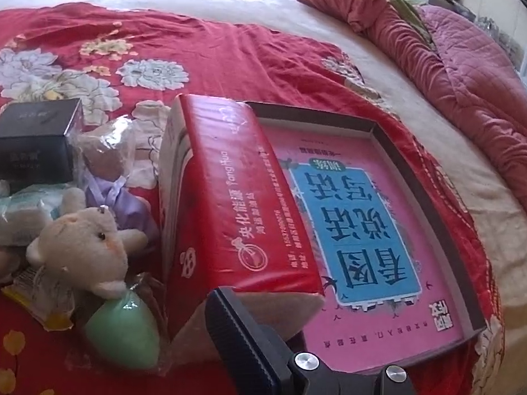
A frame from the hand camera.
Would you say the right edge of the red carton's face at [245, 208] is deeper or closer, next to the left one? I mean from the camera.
deeper
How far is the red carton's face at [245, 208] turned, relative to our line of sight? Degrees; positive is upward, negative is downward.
45
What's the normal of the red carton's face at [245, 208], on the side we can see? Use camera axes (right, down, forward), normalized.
x=0.36, y=-0.69, z=-0.62
